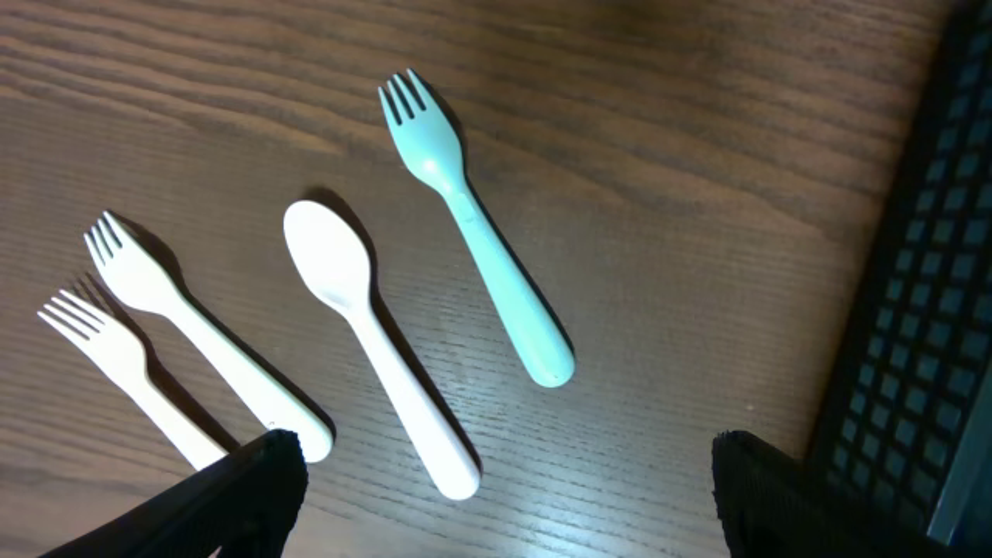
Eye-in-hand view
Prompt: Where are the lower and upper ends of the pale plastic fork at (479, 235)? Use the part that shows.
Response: (561, 384) and (392, 76)

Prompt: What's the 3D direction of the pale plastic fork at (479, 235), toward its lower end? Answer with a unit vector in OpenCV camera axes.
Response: x=0.48, y=0.87, z=0.09

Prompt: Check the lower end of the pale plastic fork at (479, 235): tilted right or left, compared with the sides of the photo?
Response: Right.

